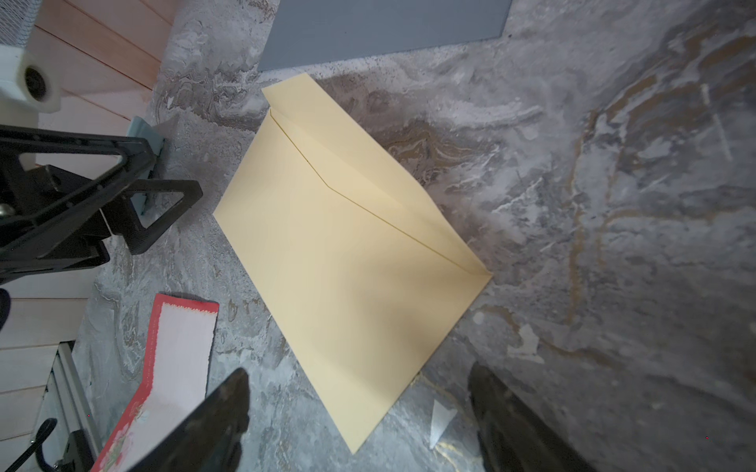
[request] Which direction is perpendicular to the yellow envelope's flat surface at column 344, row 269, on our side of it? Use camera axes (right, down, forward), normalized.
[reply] (-0.48, -0.18, -0.86)
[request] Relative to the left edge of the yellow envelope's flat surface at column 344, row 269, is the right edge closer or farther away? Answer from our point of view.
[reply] closer
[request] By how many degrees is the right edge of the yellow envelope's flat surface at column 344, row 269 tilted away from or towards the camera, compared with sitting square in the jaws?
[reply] 32° towards
